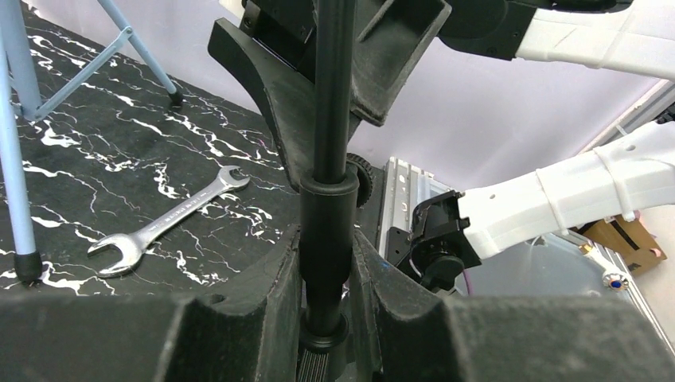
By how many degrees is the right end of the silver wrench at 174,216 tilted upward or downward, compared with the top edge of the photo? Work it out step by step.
Ends: right 242,169; left 94,272
Result: upward by 35°

